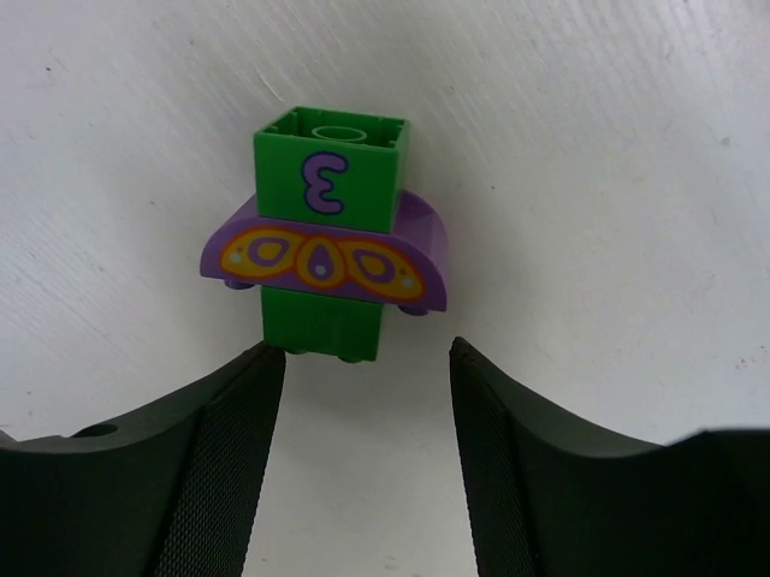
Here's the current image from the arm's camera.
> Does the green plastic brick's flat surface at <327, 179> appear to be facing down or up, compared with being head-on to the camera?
Down
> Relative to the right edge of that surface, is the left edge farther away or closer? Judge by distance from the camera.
Farther away
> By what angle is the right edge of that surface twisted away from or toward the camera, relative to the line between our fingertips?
Toward by 7°
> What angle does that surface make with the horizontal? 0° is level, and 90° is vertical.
1°
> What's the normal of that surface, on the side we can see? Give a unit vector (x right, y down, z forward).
x=-0.13, y=0.50, z=-0.86
